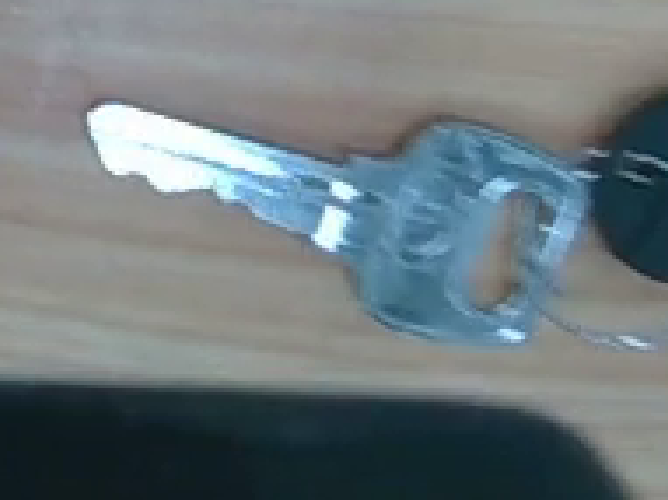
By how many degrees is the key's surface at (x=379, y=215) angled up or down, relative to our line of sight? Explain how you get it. Normal (right, down, forward): (0.28, 0.30, -0.91)
Result: Down by 17°
